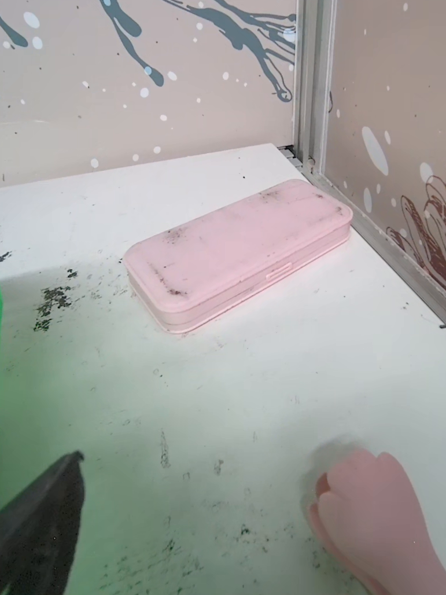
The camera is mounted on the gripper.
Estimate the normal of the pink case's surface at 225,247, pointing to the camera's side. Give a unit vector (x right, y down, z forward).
x=-0.07, y=-0.71, z=-0.70
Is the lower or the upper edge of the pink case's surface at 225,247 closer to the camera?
Lower
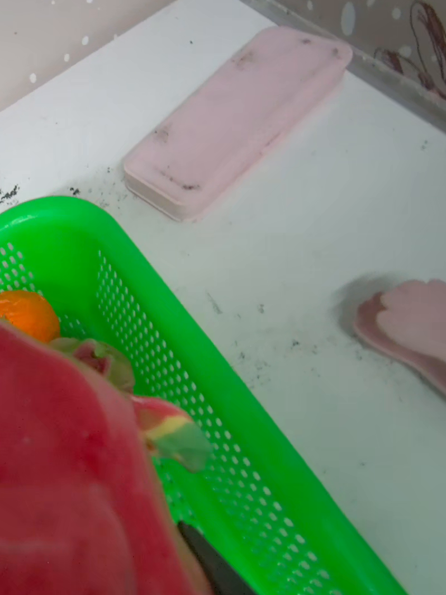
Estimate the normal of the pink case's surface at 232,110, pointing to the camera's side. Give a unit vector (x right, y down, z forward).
x=0.10, y=-0.46, z=-0.88
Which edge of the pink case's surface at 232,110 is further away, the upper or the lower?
Upper
